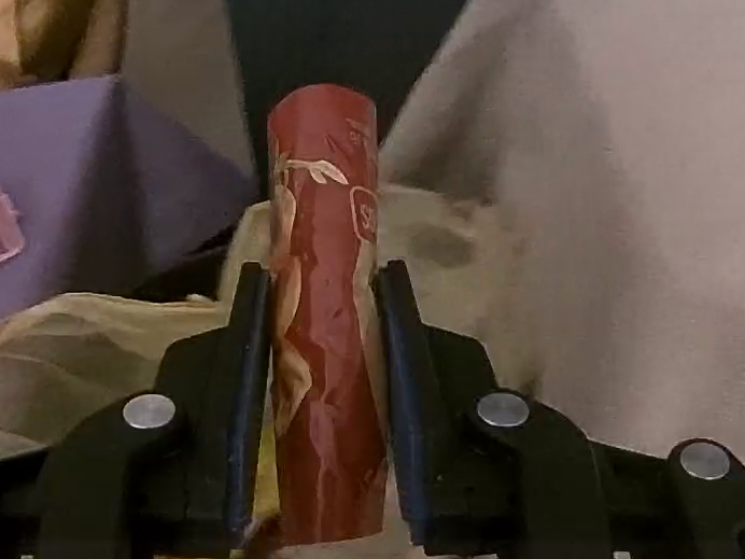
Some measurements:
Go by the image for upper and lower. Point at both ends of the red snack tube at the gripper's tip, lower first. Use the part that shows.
(330, 544) and (322, 85)
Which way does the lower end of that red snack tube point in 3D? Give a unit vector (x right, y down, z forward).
[0.05, 0.95, -0.30]
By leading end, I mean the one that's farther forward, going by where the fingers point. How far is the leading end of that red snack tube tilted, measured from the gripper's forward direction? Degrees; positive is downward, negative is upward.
-44
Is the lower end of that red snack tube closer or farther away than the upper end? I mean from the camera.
closer
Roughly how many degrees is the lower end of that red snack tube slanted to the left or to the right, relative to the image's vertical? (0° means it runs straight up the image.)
1 deg to the right
